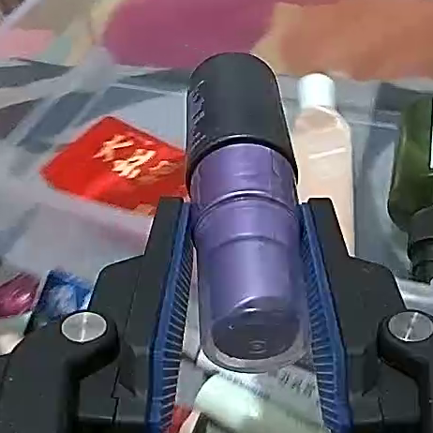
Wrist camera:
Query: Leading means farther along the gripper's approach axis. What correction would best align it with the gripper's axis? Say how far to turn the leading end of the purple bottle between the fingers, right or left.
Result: turn it right by 5 deg
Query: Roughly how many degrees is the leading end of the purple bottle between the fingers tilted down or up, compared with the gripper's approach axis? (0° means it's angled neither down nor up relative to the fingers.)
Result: up by 29 deg
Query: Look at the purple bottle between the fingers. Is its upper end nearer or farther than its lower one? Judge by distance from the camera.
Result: farther
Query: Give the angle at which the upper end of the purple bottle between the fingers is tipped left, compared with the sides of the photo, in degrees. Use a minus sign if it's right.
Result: 6
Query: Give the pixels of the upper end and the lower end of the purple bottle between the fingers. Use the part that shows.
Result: (x=226, y=54) and (x=258, y=372)
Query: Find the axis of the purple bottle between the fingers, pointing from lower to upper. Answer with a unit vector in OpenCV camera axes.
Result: [-0.05, -0.85, 0.53]
